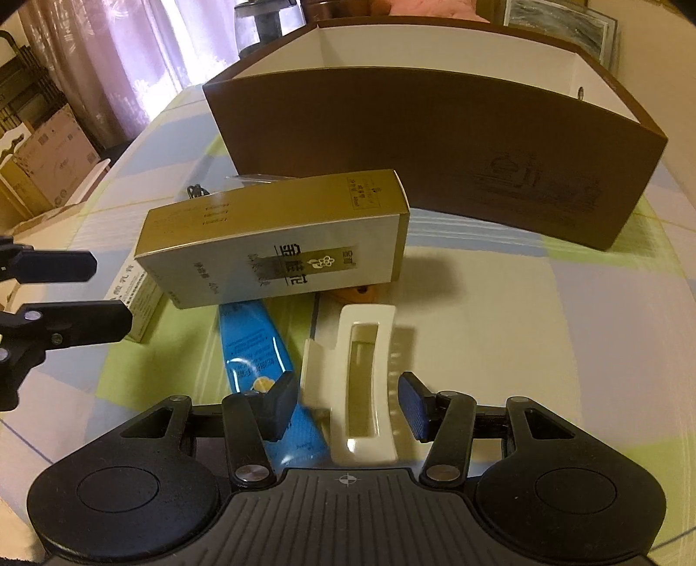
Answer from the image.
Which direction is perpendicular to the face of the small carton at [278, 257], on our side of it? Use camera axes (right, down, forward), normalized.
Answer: x=0.10, y=0.80, z=-0.59
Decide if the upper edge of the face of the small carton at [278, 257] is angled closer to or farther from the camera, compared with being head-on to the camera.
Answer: Closer.
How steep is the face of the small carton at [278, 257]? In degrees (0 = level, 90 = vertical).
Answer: 89 degrees.
